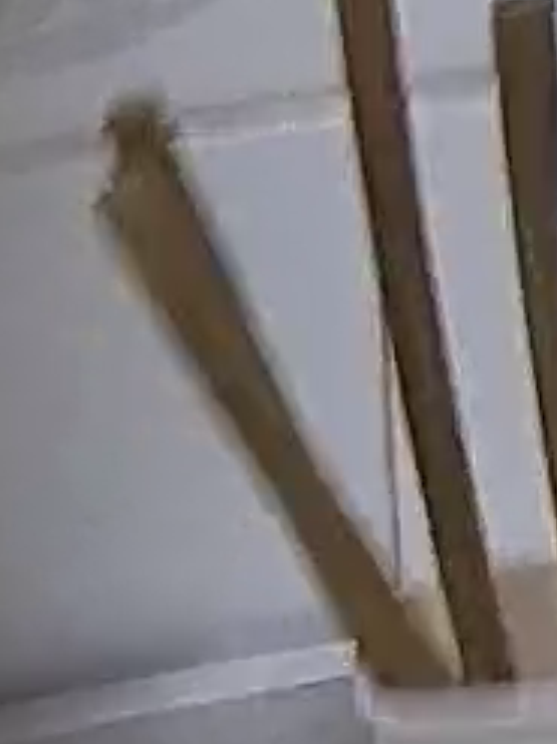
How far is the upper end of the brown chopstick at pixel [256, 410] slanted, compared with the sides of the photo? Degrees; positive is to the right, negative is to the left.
-29

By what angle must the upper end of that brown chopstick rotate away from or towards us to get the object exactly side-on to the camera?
turn it 28 degrees away from us

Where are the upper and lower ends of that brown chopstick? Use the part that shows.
[102, 116] and [424, 702]

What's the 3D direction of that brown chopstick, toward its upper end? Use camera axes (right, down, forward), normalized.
(-0.45, -0.77, -0.45)

